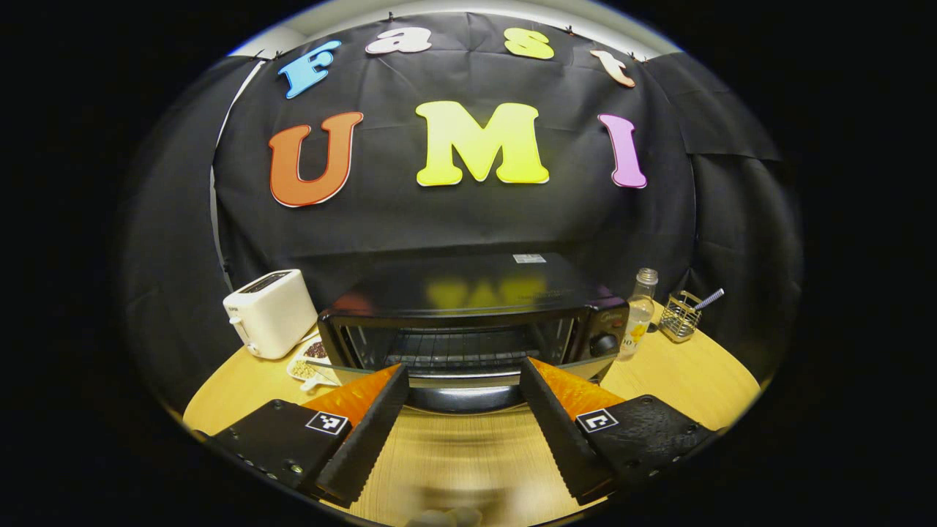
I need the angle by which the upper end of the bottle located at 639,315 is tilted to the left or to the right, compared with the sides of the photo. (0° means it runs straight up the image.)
Right by 15 degrees.
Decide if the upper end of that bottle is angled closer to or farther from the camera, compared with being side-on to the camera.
Closer.
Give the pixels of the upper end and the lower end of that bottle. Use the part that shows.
648,268 and 623,361
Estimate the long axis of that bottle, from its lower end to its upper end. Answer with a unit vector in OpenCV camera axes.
(0.02, -0.99, -0.15)
